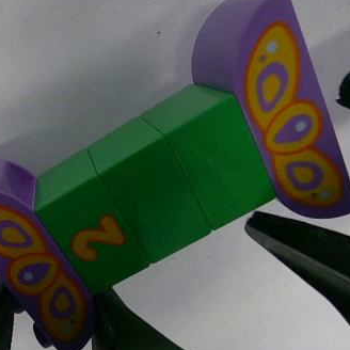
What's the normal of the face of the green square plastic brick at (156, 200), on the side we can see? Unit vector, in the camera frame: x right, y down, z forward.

x=0.25, y=0.28, z=-0.92

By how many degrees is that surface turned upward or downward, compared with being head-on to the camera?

20° down.

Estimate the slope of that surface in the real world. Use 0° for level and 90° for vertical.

12°.

